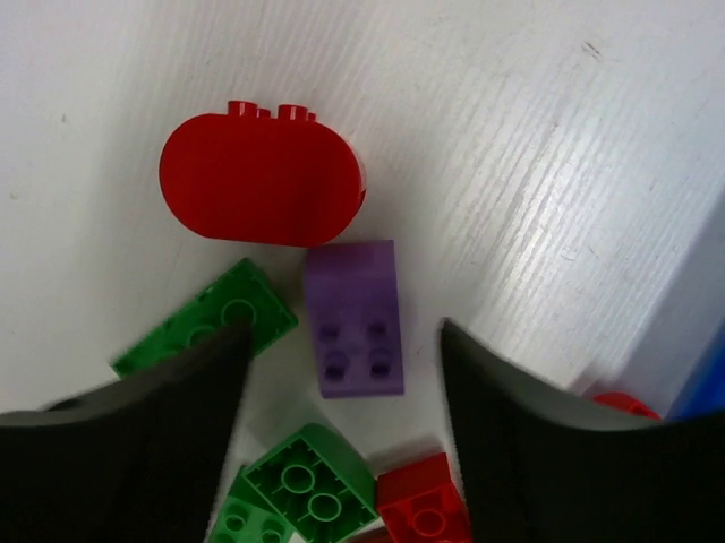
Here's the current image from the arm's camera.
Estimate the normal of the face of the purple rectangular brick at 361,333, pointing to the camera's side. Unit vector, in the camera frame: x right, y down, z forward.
(-0.01, 0.30, -0.96)

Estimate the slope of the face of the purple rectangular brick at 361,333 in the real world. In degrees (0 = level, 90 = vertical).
5°

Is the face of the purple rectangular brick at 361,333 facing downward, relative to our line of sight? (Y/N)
Y

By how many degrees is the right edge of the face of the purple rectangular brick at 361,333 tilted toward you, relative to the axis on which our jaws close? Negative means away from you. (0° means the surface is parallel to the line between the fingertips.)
0

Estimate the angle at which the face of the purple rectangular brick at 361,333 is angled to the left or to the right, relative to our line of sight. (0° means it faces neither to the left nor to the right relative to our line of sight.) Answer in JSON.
{"direction": "left", "degrees": 1}

